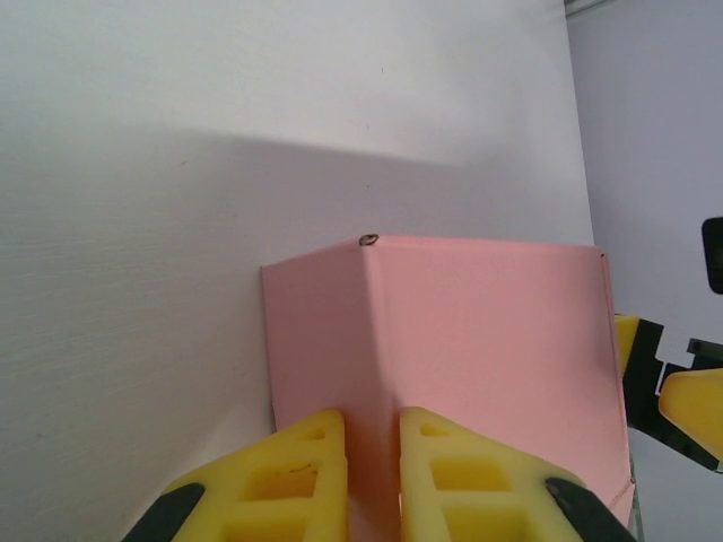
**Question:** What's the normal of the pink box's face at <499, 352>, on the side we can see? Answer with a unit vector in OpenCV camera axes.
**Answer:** (0.72, -0.10, -0.69)

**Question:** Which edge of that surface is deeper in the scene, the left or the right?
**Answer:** right

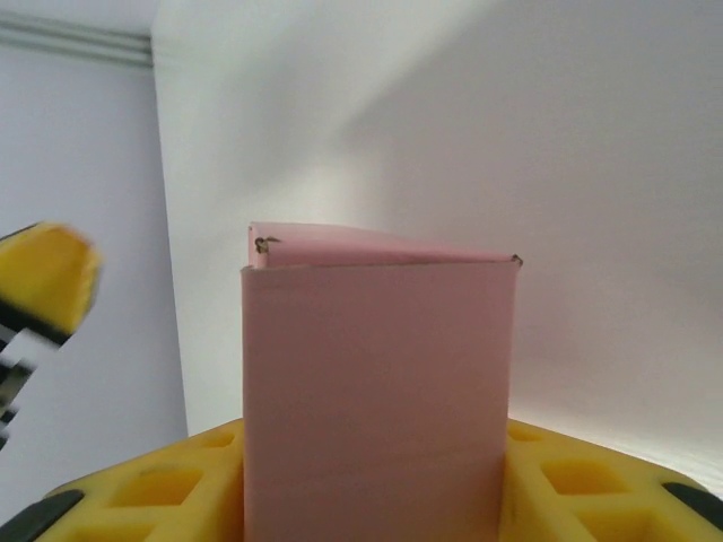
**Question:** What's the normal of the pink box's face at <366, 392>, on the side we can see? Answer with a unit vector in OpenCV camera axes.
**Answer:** (0.21, 0.15, -0.97)

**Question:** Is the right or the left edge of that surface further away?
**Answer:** right

